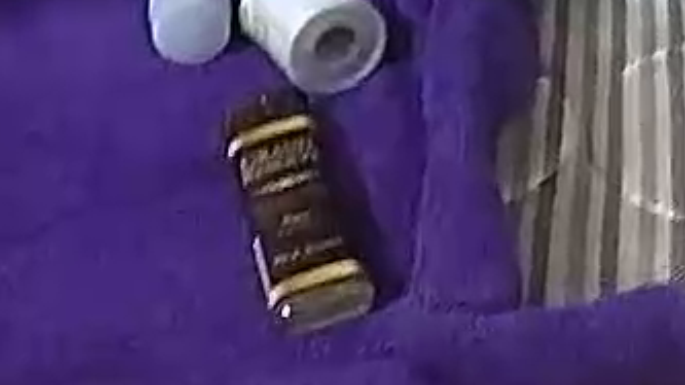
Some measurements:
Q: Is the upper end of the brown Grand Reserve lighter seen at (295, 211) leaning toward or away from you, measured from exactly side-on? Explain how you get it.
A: Ends: upper (261, 97); lower (327, 325)
Axis, lower to upper (right, down, forward): x=-0.21, y=-0.63, z=0.75
Result: away
